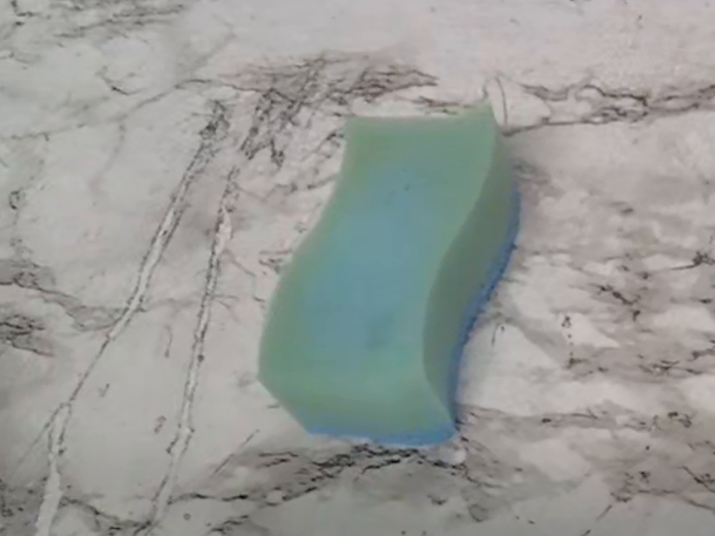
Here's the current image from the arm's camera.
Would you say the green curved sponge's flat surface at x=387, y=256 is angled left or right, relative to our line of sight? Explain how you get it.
Normal (right, down, forward): [-0.39, -0.64, -0.66]
Result: left
